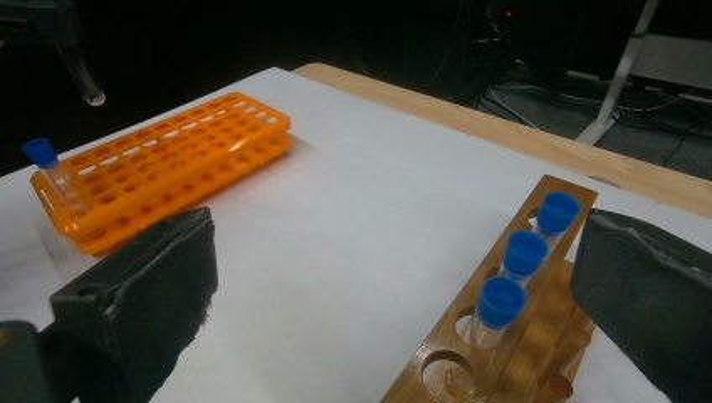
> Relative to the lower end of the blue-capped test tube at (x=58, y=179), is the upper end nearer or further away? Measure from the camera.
Nearer
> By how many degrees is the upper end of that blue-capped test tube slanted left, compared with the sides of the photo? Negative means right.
32
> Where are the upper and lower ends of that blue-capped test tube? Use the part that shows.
(x=33, y=139) and (x=81, y=215)
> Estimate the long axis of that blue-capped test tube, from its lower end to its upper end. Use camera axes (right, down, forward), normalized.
[0.14, -0.68, -0.72]
